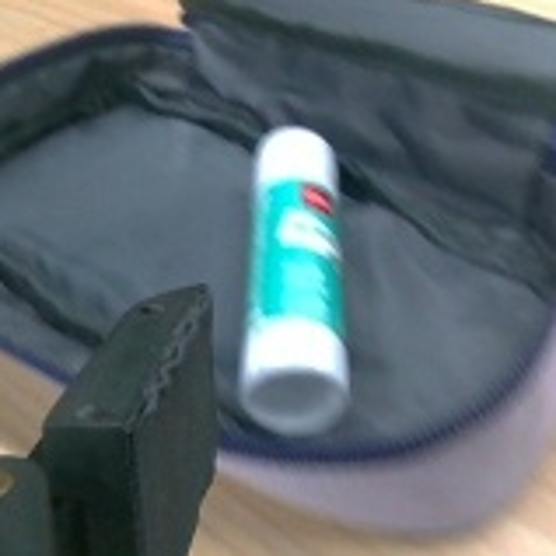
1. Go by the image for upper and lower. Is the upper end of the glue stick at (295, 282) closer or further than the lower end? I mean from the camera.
Further.
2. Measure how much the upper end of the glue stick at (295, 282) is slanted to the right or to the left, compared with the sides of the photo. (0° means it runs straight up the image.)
1° right.
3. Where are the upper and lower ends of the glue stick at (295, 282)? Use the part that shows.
(297, 127) and (293, 435)
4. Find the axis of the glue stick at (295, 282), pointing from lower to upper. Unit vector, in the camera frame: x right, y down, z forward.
(0.02, -0.71, 0.71)
